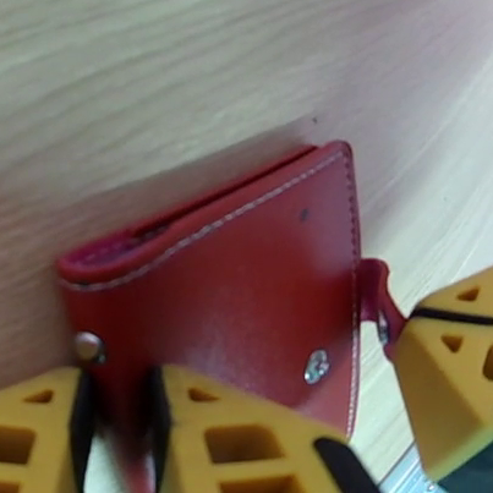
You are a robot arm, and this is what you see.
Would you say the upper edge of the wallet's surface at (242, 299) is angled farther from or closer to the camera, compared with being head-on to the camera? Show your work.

Normal (right, down, forward): (0.70, 0.16, -0.70)
Result: Closer.

